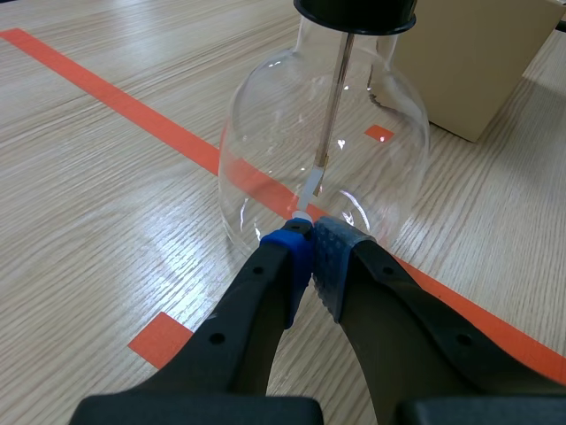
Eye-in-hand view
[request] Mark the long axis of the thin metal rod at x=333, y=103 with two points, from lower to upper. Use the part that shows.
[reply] x=319, y=166 and x=348, y=33
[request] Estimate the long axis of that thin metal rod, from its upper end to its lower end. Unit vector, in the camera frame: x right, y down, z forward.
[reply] [-0.14, 0.81, 0.57]
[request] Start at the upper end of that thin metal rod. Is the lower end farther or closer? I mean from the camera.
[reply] farther
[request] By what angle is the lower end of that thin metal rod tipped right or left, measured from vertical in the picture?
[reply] 13° left
